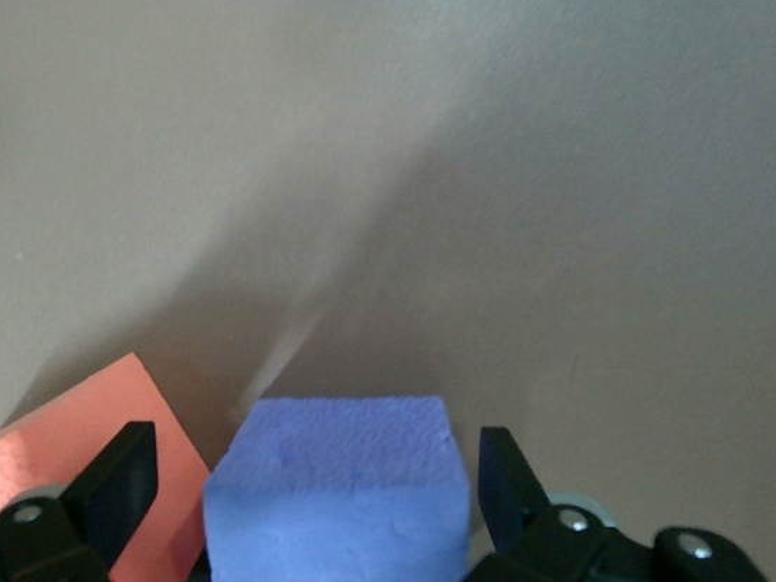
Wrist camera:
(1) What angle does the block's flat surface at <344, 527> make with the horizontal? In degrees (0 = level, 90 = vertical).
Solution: 2°.
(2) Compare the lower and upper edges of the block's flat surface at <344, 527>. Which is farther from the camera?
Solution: The lower edge.
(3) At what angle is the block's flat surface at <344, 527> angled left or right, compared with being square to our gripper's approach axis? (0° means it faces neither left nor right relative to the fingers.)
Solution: Left by 3°.
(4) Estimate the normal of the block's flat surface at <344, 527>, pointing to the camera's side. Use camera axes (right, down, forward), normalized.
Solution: [0.01, 0.15, -0.99]
